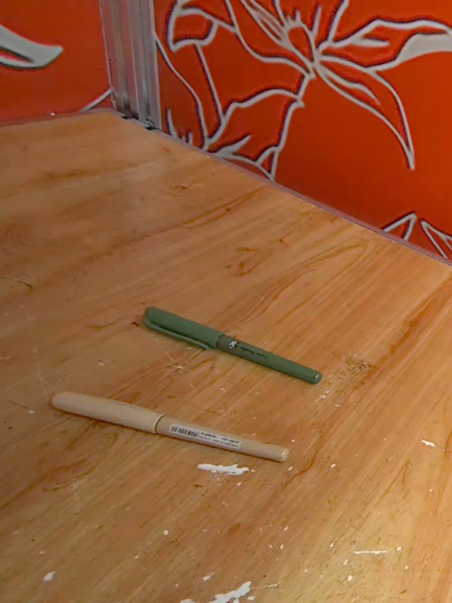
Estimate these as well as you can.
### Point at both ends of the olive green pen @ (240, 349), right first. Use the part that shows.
(320, 378) and (143, 314)

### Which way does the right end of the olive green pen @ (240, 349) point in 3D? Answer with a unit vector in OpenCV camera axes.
[0.84, 0.35, -0.42]

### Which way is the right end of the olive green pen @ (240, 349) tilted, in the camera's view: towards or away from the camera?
Towards

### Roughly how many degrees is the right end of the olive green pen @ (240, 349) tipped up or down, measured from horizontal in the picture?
Down by 20°

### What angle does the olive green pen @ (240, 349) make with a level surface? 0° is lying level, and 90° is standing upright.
2°

